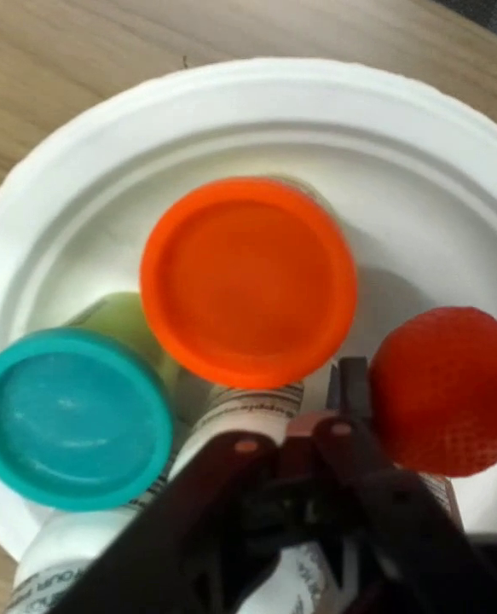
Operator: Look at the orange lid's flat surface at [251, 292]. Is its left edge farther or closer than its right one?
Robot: Farther
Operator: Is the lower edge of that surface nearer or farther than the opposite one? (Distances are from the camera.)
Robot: Farther
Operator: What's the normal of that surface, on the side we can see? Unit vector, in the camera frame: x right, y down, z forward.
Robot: [-0.18, 0.33, -0.93]
